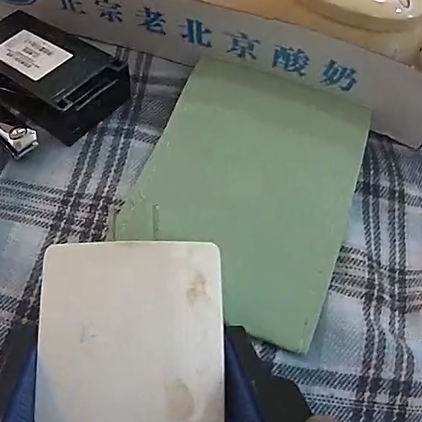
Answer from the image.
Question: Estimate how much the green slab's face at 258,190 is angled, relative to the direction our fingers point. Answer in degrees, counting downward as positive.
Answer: -40

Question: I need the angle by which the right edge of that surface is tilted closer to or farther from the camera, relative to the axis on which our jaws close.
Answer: Closer by 8°.

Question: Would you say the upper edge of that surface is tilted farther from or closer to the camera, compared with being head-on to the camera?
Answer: Farther.

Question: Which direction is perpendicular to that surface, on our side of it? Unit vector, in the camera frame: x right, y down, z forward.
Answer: (0.03, -0.44, -0.90)

